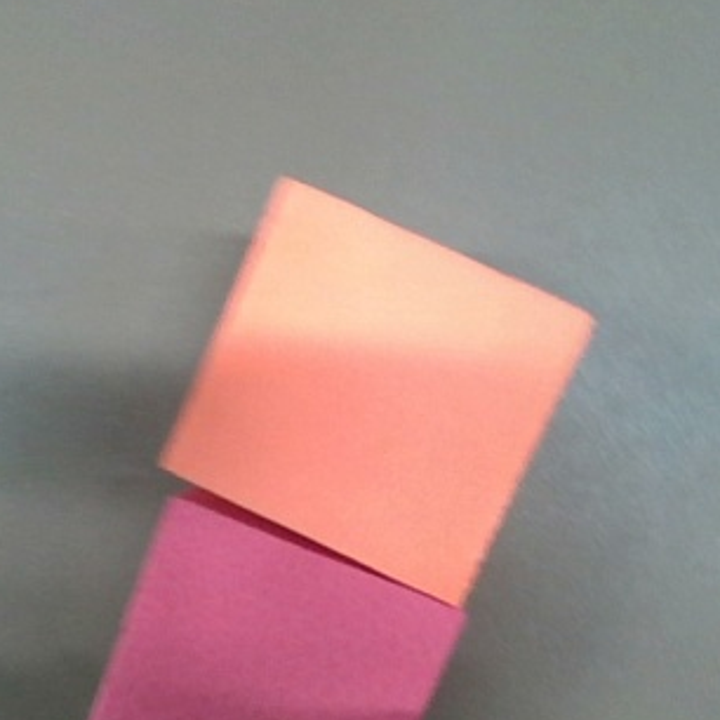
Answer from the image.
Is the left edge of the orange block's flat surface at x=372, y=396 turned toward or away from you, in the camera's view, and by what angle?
Away from me by 3°.

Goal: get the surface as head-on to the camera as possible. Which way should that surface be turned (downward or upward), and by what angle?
0°.

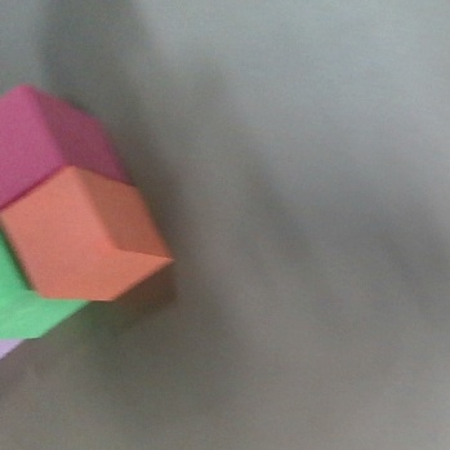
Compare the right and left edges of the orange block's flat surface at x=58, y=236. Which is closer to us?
The right edge.

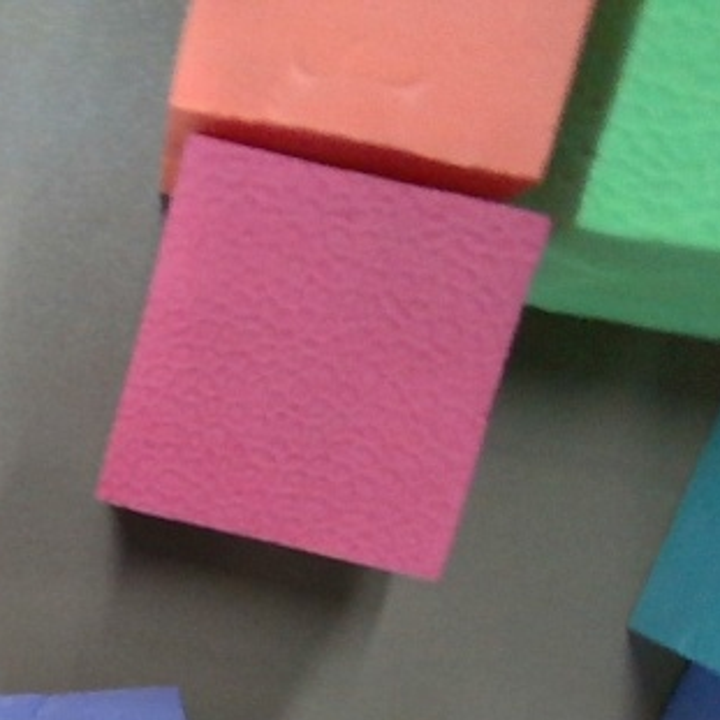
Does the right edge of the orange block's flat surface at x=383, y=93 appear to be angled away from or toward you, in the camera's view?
Away from me.

